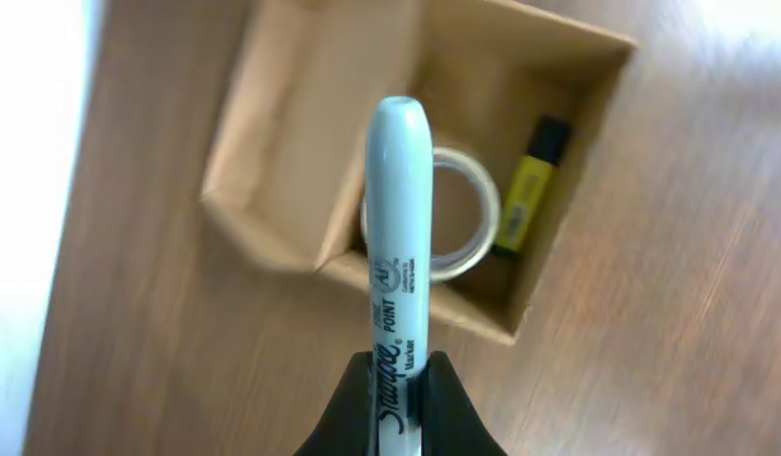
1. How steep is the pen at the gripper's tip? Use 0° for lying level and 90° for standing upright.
10 deg.
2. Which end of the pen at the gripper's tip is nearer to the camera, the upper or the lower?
The upper end.
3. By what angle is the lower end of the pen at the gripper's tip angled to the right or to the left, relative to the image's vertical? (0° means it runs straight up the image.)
0 deg.
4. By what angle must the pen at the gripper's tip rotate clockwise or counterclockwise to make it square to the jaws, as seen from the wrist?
0 deg.
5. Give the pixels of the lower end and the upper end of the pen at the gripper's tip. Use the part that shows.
<398, 455> and <397, 96>
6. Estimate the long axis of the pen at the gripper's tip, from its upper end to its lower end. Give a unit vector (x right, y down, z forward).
x=0.01, y=0.96, z=0.27
